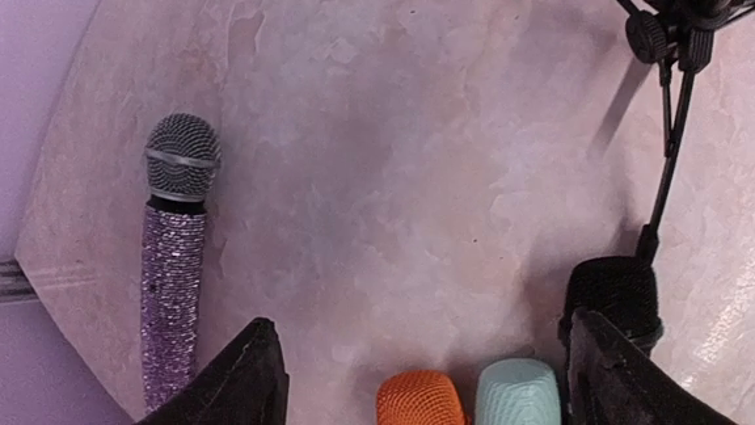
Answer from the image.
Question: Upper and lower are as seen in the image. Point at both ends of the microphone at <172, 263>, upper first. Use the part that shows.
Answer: <189, 114> and <170, 413>

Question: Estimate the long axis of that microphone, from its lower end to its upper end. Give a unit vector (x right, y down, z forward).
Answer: (0.17, -0.97, -0.18)

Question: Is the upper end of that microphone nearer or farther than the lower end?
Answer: nearer

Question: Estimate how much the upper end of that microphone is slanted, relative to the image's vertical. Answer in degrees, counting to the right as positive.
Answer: 4

